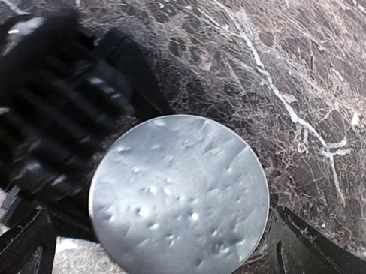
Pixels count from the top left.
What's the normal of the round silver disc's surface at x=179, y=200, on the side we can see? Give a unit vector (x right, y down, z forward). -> (0.05, -0.28, -0.96)
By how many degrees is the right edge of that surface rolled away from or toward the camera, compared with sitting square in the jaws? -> Toward by 1°.
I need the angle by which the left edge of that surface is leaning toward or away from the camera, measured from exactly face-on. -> Toward by 2°.
